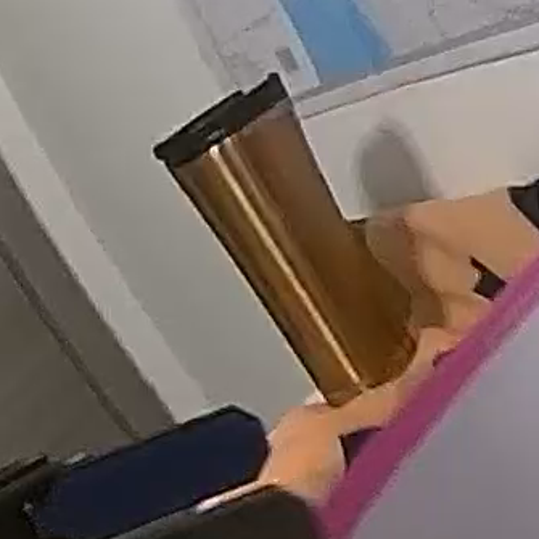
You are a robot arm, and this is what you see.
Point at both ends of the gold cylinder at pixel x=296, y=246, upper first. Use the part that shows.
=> x=212, y=106 and x=385, y=383
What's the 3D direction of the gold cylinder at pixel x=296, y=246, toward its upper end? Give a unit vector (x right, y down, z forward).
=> x=-0.54, y=-0.79, z=-0.29
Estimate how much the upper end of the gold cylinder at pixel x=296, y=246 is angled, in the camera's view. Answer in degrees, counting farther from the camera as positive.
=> -17
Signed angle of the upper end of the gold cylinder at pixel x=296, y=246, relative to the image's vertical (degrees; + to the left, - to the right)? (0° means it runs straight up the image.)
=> 32
